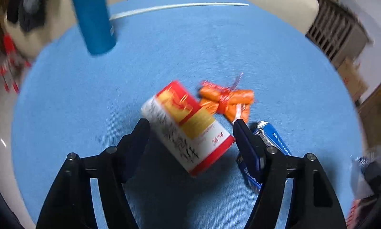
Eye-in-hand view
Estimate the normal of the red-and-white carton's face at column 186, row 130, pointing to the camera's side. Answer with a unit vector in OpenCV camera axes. (-0.10, -0.24, -0.97)
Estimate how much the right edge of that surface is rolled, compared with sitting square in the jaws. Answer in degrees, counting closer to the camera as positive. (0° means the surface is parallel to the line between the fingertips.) 7
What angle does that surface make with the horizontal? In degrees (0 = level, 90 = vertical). 17 deg
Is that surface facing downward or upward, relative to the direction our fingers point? up
